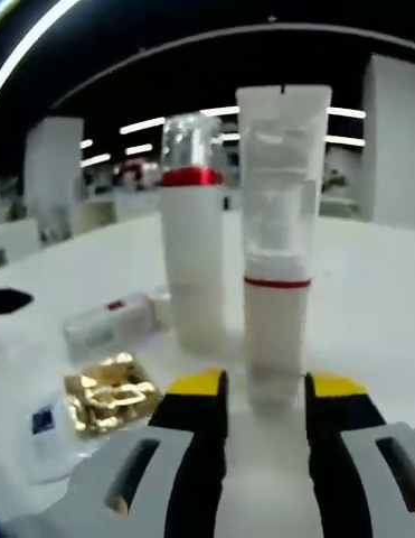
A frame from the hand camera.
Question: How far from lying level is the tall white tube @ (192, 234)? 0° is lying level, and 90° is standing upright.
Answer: 86 degrees

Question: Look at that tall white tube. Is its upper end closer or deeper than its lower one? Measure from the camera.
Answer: Closer

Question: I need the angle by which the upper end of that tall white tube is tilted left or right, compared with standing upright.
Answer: Left by 1 degree

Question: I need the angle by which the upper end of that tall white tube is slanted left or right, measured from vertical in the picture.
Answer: Left by 4 degrees

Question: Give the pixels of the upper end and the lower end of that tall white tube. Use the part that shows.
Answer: (191, 114) and (206, 353)

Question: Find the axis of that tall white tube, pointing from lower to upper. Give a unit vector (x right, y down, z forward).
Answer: [-0.08, -0.95, -0.29]

